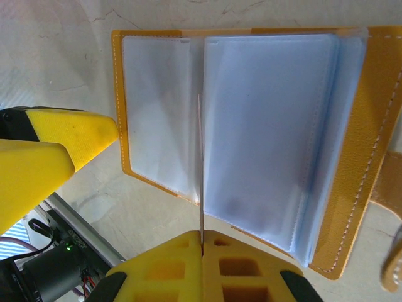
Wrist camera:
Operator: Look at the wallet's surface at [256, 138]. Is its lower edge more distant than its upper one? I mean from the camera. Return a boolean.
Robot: true
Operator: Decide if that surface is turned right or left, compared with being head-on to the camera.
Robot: left
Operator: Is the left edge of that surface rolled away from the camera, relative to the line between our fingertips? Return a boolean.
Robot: true
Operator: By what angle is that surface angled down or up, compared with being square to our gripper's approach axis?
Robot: up by 6 degrees
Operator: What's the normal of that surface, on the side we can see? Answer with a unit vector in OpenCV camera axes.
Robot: (-0.66, 0.26, -0.70)
